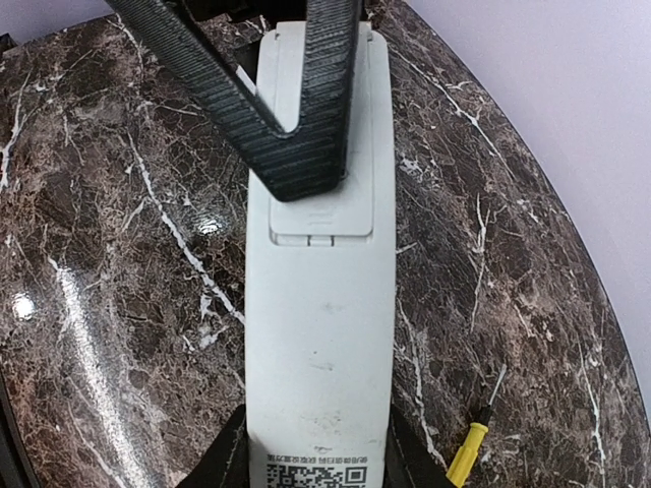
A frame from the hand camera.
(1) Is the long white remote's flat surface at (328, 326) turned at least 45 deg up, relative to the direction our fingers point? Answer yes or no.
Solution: no
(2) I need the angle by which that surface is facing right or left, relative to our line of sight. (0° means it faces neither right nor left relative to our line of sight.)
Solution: right by 2 deg
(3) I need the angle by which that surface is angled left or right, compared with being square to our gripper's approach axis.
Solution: 0 deg
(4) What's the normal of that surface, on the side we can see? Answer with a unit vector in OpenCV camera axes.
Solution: [0.03, -0.11, -0.99]
